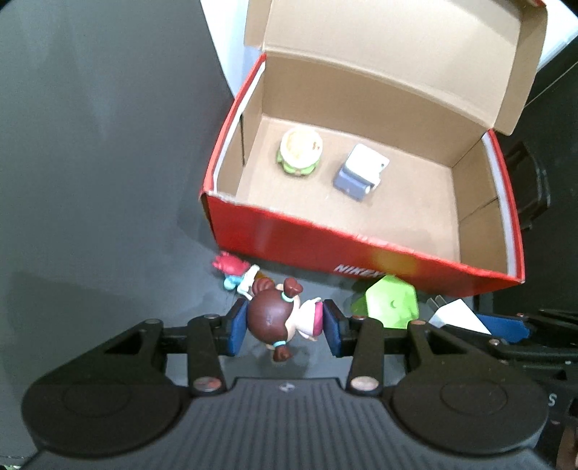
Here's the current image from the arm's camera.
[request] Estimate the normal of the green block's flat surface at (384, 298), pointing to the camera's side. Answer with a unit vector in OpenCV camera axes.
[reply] [0.12, -0.43, -0.90]
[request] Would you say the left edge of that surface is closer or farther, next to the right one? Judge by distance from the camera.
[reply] Closer.
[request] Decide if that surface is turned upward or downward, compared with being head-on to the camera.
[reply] Up.
